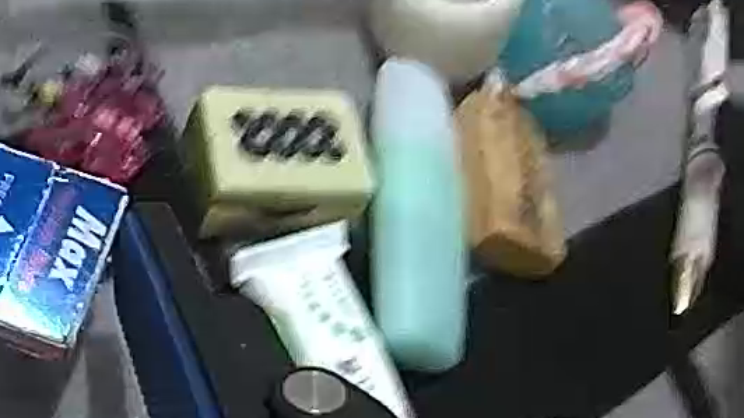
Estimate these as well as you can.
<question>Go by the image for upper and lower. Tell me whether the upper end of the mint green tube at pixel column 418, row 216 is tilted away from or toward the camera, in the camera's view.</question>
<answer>Away</answer>
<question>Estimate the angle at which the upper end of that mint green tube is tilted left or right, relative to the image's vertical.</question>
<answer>Left by 2°</answer>
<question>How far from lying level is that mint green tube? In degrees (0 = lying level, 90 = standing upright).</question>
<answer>1°</answer>
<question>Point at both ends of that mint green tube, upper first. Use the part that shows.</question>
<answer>column 406, row 58 and column 419, row 374</answer>
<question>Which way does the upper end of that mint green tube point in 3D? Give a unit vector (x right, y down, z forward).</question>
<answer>(-0.03, -0.83, 0.56)</answer>
